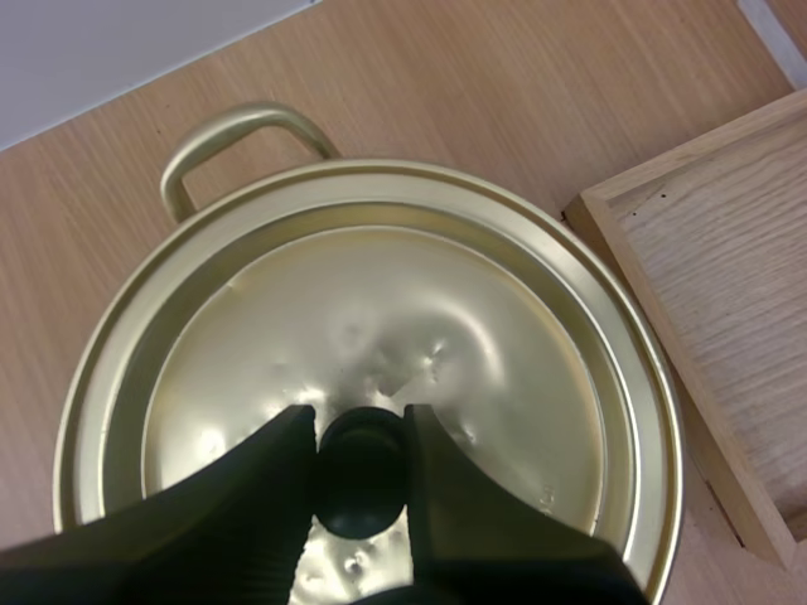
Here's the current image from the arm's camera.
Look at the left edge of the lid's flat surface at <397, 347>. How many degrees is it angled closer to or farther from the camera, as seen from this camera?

2 degrees farther from the camera

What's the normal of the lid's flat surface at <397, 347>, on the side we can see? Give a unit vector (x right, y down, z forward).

x=-0.03, y=-0.06, z=-1.00

